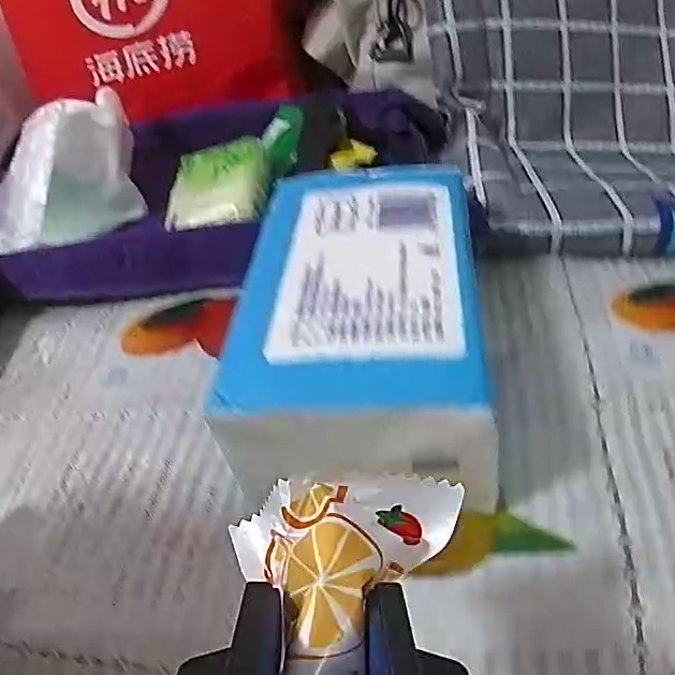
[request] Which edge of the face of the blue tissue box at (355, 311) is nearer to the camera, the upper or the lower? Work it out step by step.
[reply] Normal (right, down, forward): x=-0.14, y=-0.76, z=-0.64
Result: Lower.
